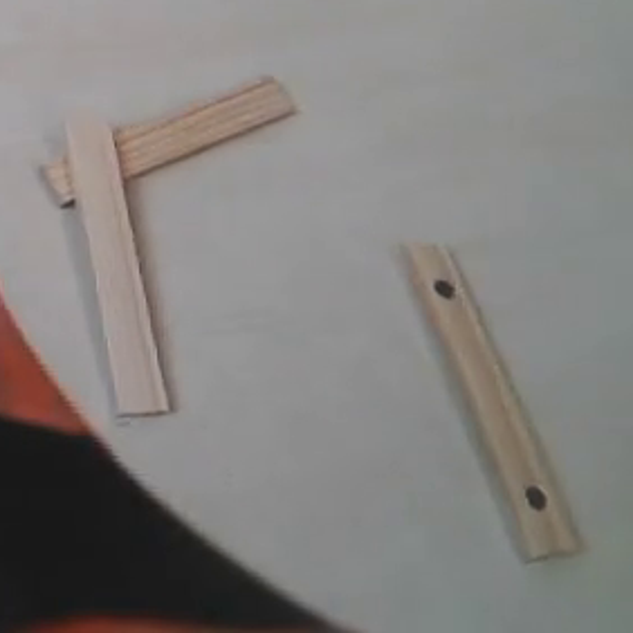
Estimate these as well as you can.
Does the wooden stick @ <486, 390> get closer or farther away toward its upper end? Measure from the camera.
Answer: farther away
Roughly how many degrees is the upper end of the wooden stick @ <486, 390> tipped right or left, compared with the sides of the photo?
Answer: 24° left
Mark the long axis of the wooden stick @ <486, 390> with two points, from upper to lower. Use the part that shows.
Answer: <420, 241> and <557, 555>
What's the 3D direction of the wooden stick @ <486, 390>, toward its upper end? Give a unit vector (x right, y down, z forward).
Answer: [-0.29, -0.92, 0.27]
